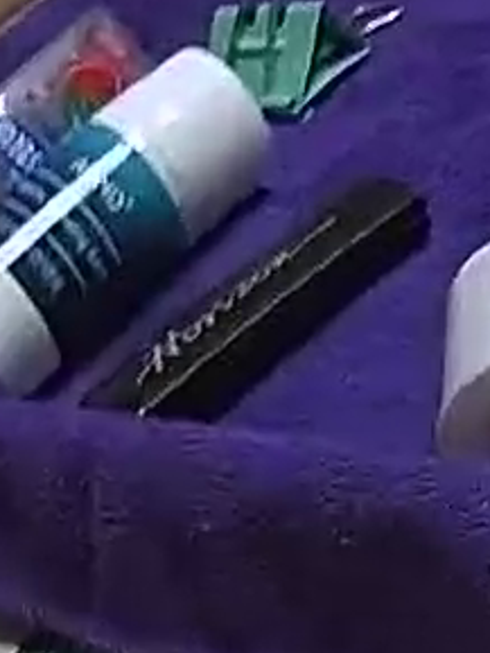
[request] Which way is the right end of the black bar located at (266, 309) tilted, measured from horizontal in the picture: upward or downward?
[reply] upward
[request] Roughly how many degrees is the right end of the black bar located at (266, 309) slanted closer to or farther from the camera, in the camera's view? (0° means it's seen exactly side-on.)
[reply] farther from the camera by 17°
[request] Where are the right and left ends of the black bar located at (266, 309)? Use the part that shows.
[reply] (421, 193) and (117, 433)
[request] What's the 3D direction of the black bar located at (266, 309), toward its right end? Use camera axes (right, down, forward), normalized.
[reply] [0.77, -0.58, 0.27]
